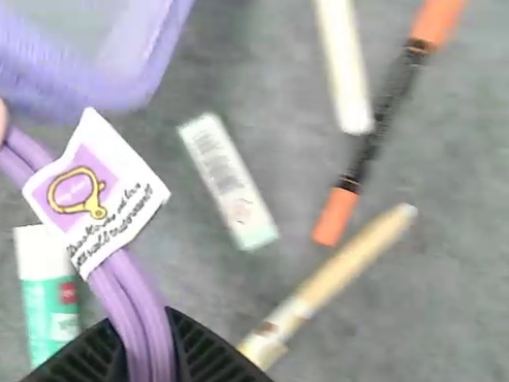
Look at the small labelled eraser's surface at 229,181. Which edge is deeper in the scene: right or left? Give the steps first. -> Normal (right, down, forward): (0.23, -0.03, -0.97)
Result: the right edge
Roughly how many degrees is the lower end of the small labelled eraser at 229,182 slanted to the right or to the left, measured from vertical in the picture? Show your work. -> Ends: lower 263,246; upper 194,118
Result: 29° to the right
